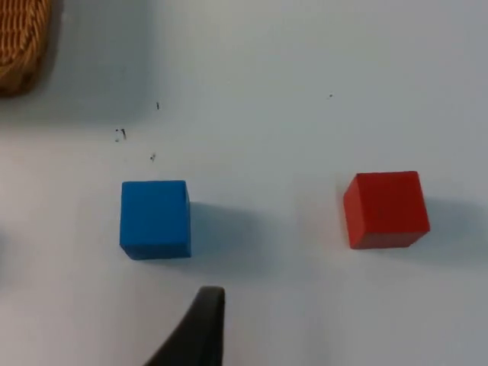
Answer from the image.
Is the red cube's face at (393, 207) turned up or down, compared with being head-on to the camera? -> Up
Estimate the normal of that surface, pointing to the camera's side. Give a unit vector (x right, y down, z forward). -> (0.02, -0.40, -0.91)
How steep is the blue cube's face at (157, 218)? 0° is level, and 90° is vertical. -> 0 degrees
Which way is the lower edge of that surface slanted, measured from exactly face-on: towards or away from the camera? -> Towards
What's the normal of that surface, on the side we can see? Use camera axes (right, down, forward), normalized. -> (0.02, -0.41, -0.91)
